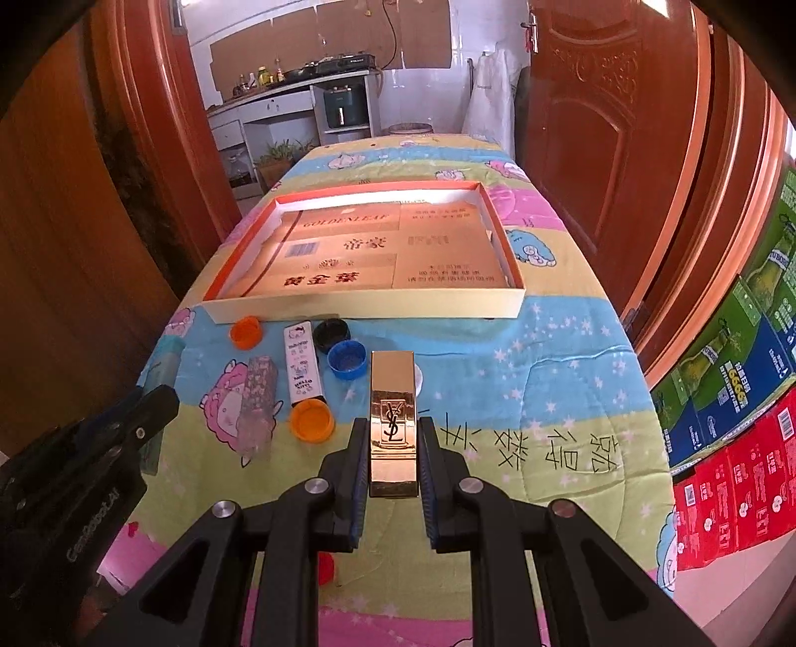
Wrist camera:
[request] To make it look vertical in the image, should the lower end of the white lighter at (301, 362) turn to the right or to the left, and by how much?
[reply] Turn it left by 9°.
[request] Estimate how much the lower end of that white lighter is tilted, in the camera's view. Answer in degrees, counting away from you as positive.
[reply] -40
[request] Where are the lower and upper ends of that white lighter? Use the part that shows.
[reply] (307, 401) and (295, 322)
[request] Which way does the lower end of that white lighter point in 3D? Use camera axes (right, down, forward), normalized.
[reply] [0.31, 0.69, -0.65]
